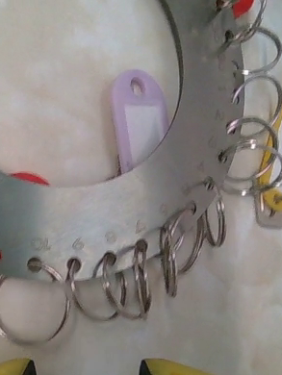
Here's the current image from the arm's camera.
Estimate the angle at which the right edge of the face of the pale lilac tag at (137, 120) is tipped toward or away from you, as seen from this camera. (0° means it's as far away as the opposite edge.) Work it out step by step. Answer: Normal (right, down, forward): [0.54, -0.15, -0.83]
Result: 34° away
